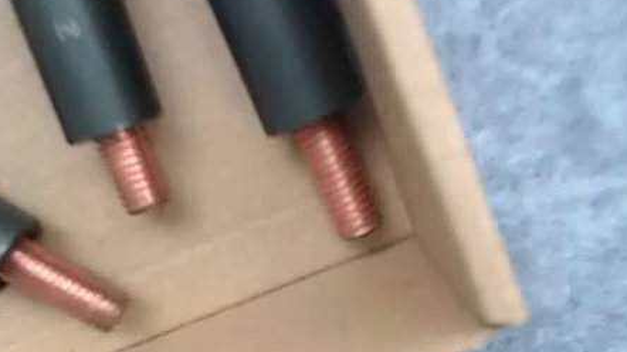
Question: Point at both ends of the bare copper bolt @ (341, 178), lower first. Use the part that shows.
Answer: (365, 235) and (317, 120)

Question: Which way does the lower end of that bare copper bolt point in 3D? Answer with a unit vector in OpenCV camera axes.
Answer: (0.40, 0.91, 0.13)

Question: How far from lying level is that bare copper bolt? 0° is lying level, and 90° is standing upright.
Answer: 2°

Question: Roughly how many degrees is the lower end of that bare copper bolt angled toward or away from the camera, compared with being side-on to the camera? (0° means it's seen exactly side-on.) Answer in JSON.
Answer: {"direction": "away", "degrees": 9}

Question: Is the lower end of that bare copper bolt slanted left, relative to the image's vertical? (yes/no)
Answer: no

